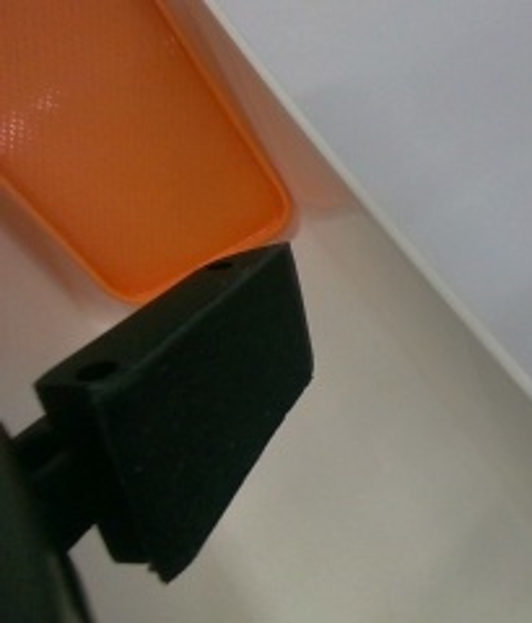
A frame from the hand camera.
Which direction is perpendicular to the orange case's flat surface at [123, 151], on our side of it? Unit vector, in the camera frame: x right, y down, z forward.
x=0.18, y=0.35, z=-0.92

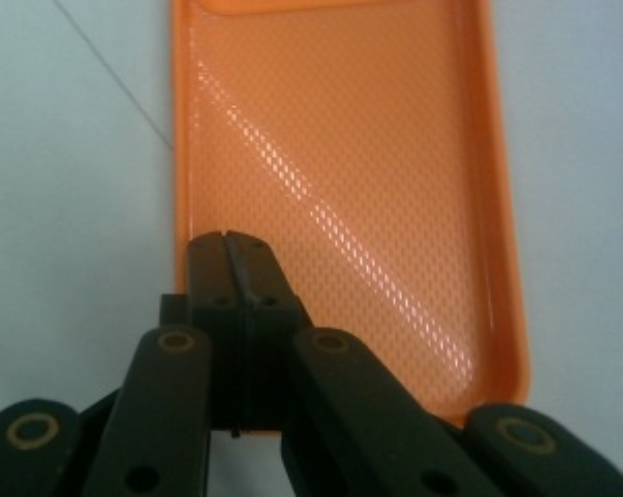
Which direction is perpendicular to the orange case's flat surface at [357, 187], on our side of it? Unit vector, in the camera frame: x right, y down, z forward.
x=0.15, y=-0.13, z=-0.98

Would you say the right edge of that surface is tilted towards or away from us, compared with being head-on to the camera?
away

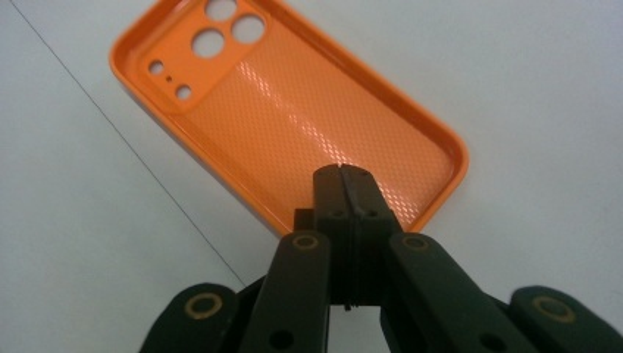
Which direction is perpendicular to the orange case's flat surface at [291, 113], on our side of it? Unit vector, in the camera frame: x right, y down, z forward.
x=-0.07, y=-0.22, z=-0.97

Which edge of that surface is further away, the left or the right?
left

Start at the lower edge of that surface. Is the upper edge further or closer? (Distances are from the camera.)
further

